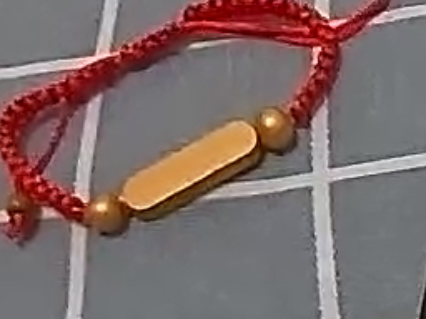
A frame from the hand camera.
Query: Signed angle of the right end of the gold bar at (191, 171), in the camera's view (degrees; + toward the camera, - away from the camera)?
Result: 1
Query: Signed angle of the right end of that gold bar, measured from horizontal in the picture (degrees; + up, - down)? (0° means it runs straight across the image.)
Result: 29
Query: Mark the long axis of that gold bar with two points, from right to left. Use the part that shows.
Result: (259, 134) and (123, 208)
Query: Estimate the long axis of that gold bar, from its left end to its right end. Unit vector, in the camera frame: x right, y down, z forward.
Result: x=0.88, y=-0.48, z=0.00
